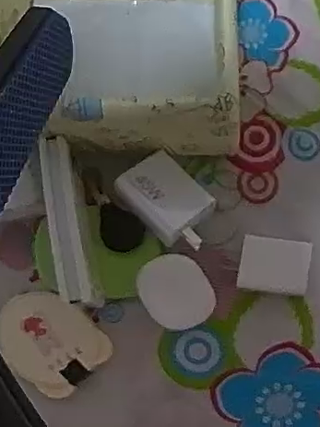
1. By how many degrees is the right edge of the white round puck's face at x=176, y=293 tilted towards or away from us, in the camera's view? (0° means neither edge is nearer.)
away from us by 2°
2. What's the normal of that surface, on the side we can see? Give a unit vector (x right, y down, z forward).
x=0.02, y=-0.10, z=-1.00
